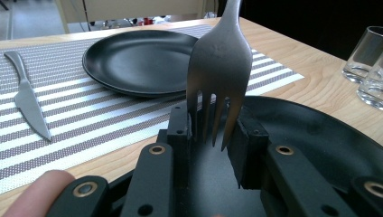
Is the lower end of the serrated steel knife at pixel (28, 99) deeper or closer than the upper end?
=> Closer.
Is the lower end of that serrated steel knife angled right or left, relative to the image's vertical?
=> Right.
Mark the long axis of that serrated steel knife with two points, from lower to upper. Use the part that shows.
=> (42, 143) and (14, 51)
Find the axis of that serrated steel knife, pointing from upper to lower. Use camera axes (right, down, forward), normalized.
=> (0.62, 0.56, -0.55)
